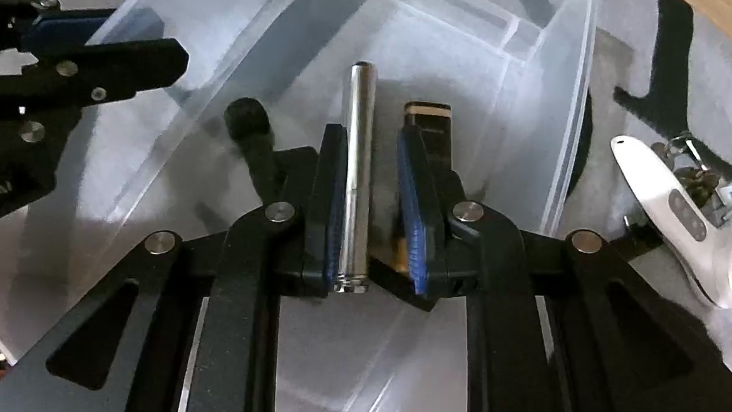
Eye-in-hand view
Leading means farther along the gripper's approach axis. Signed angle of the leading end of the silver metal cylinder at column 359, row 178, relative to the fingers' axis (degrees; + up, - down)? 42
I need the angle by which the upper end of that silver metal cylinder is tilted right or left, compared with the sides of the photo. 2 degrees right.
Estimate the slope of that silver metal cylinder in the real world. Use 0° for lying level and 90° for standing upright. 0 degrees.
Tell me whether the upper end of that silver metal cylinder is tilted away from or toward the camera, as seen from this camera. Away from the camera.
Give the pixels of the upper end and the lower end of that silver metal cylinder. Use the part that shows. column 362, row 61 and column 355, row 293
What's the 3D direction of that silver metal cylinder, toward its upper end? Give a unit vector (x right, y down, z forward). [0.02, -0.99, 0.17]
